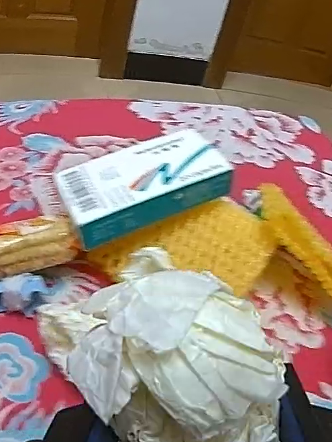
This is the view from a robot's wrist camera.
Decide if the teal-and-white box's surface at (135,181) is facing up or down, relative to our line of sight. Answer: up
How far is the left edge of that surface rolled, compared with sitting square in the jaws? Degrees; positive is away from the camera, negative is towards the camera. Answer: 1
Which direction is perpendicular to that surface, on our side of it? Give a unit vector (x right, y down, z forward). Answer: (-0.06, -0.71, -0.70)
